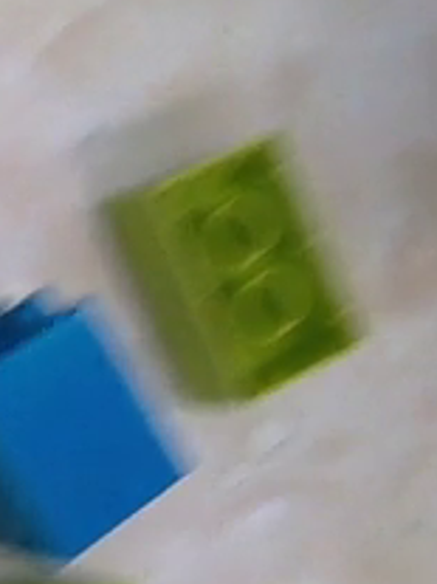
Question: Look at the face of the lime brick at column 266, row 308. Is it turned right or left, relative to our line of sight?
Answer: right

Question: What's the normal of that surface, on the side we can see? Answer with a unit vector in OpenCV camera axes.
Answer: [0.52, -0.15, -0.84]

